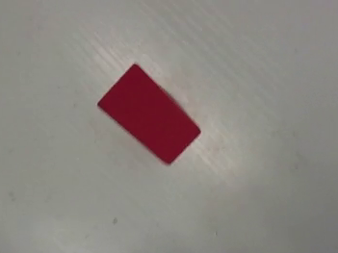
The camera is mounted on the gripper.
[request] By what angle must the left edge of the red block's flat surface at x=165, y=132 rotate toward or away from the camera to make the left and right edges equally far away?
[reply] turn it away from the camera by 6°
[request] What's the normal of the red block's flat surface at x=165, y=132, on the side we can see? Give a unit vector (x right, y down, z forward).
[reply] [0.11, 0.16, -0.98]
